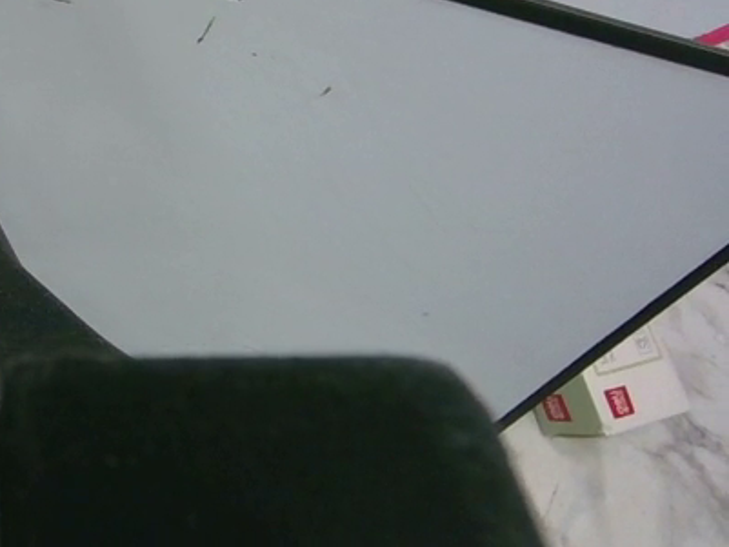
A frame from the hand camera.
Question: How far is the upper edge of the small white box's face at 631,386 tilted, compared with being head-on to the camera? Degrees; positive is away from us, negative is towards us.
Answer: 3

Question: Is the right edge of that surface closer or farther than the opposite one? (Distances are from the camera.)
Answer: Farther

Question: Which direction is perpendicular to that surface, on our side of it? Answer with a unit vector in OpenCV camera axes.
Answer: x=0.62, y=-0.10, z=-0.78

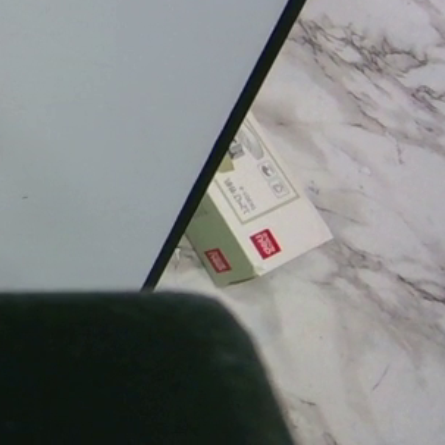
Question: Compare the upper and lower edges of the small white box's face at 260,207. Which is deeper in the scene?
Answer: Upper

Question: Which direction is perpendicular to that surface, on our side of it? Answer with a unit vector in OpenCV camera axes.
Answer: x=0.60, y=-0.20, z=-0.77

